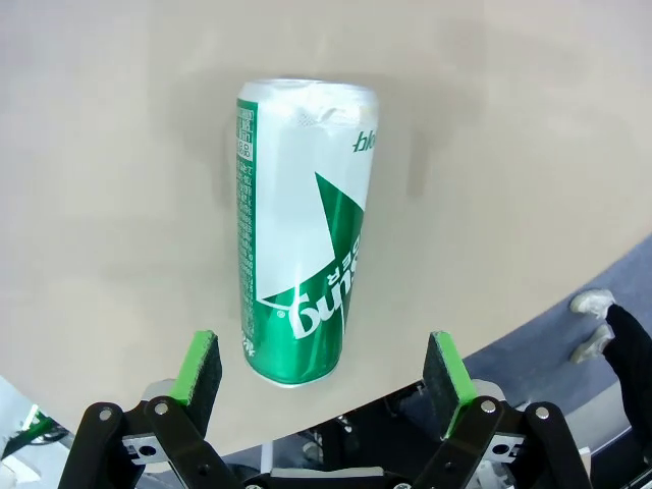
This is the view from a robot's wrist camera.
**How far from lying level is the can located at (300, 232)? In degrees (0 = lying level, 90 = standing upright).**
0°.

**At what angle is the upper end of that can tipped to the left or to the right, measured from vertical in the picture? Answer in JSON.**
{"direction": "right", "degrees": 3}

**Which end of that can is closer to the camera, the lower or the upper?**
The upper end.

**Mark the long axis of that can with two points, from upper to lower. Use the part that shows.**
(309, 79) and (294, 385)

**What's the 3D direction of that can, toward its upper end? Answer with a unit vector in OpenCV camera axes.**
x=0.08, y=-0.88, z=-0.47

